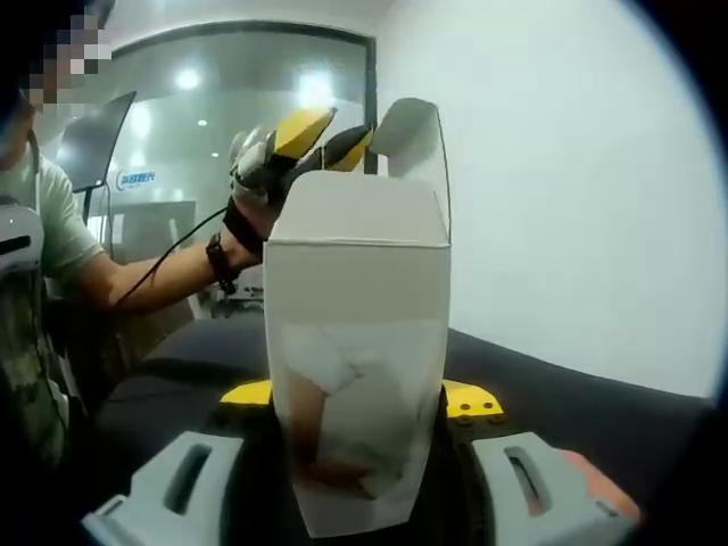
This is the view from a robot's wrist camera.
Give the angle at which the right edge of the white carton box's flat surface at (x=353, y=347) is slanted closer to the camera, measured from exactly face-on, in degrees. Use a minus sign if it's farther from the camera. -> -6
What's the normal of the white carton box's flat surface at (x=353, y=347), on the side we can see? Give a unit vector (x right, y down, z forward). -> [0.15, 0.01, -0.99]
